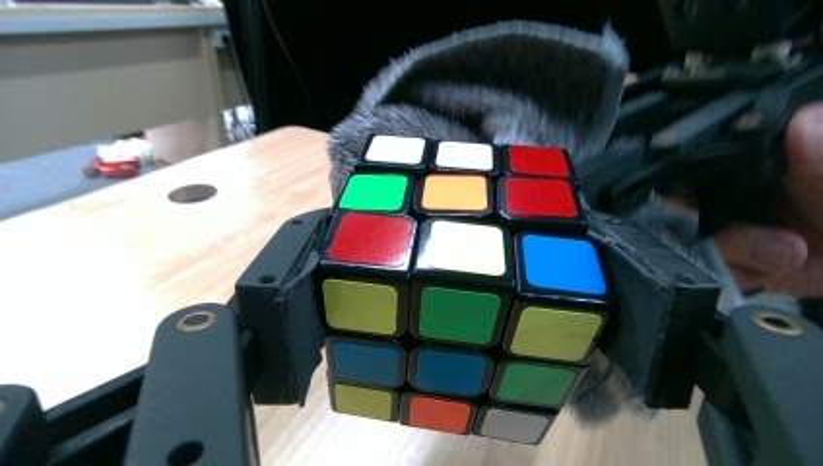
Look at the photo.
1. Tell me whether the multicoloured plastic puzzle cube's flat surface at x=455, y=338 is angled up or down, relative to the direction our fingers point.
Down
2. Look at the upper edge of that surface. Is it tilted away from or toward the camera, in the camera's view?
Toward
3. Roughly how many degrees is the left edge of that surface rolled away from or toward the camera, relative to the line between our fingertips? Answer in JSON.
{"direction": "away", "degrees": 8}
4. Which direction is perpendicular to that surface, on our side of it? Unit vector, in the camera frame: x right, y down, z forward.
x=-0.14, y=0.54, z=-0.83
